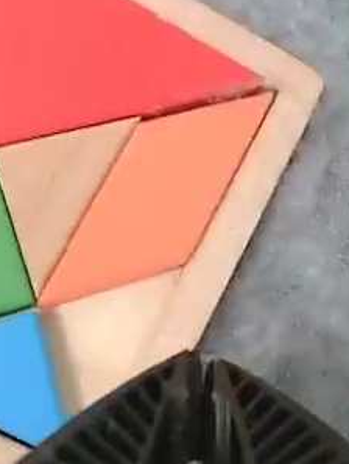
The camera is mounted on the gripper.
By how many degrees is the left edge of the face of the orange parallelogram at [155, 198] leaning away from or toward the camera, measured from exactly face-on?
7 deg toward
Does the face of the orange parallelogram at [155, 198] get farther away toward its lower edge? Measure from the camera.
No
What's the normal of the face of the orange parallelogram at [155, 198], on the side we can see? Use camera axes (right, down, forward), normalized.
[0.15, -0.21, -0.97]
